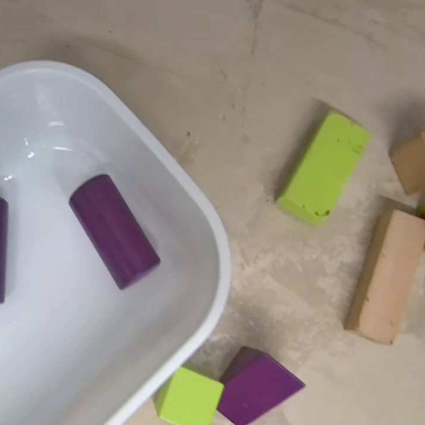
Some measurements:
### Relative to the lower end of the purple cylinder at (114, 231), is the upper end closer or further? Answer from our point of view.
further

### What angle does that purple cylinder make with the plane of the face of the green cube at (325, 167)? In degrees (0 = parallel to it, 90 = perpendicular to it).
1 deg

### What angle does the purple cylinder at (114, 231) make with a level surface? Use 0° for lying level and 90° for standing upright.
1 deg

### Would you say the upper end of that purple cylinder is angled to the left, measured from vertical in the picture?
yes

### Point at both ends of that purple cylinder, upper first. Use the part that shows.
(86, 181) and (140, 279)

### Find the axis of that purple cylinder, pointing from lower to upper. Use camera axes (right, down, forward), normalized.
[-0.52, -0.85, 0.10]

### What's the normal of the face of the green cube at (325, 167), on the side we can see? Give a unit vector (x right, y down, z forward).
[0.18, -0.25, -0.95]

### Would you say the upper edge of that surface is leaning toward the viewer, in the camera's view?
no

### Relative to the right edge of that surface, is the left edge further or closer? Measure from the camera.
closer

